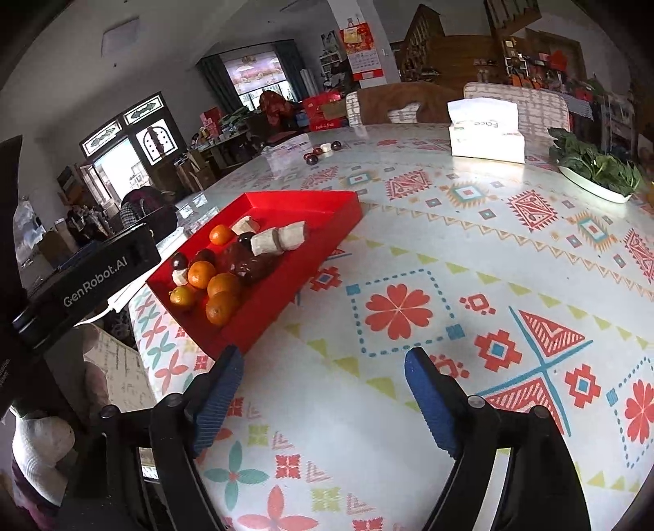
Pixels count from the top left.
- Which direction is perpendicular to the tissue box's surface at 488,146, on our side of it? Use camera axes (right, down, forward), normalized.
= x=-0.49, y=0.65, z=-0.58
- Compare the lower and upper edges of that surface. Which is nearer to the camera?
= the upper edge
